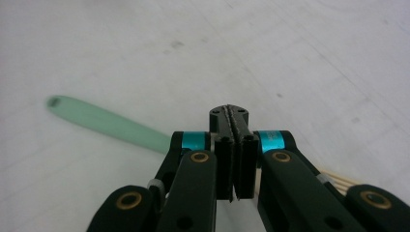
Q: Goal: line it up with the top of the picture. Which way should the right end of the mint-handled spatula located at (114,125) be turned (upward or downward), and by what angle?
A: turn it 21 degrees up
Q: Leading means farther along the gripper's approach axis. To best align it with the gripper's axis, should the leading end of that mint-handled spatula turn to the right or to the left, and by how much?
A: turn it 71 degrees right
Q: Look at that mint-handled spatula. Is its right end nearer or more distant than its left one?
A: nearer
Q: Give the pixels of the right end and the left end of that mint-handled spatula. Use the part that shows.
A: (169,146) and (48,100)
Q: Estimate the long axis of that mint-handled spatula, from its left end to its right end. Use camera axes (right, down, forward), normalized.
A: x=0.93, y=0.30, z=-0.23
